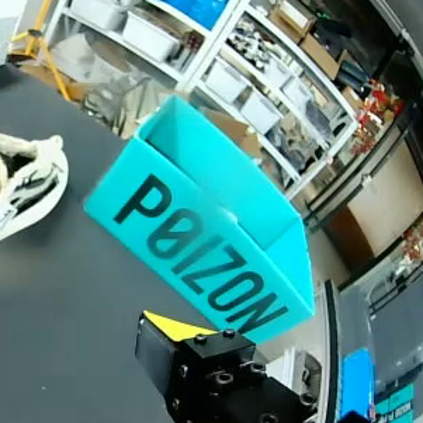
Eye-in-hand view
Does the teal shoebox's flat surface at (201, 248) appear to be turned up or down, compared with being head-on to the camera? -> down
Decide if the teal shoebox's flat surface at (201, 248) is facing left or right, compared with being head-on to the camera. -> left
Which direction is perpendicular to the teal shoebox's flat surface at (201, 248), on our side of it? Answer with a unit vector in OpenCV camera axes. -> [-0.13, 0.49, -0.86]
